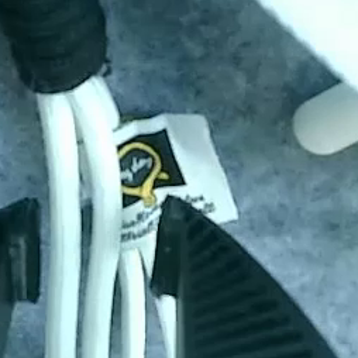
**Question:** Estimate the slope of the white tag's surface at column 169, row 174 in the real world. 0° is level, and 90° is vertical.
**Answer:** 7°

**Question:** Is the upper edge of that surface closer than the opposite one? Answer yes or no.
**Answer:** Yes

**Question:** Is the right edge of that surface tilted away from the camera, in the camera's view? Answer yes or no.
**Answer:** Yes

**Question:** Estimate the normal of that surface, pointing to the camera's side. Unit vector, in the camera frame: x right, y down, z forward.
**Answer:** [0.17, 0.46, -0.87]

